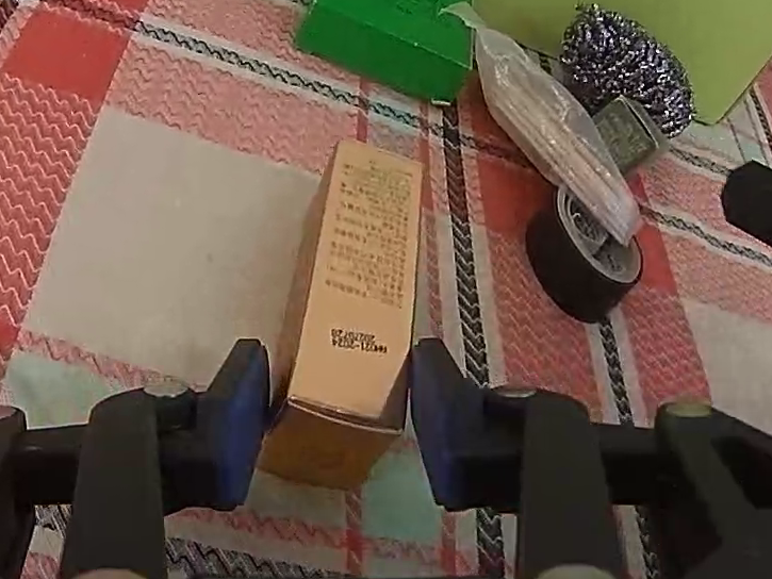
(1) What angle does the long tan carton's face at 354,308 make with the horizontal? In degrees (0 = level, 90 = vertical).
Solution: 8 deg
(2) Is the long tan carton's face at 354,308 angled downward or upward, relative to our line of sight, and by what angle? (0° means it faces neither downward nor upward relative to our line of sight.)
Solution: upward by 33 deg
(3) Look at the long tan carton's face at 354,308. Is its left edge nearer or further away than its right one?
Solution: nearer
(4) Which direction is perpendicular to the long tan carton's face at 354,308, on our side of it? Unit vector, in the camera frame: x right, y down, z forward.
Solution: x=0.30, y=-0.54, z=-0.79
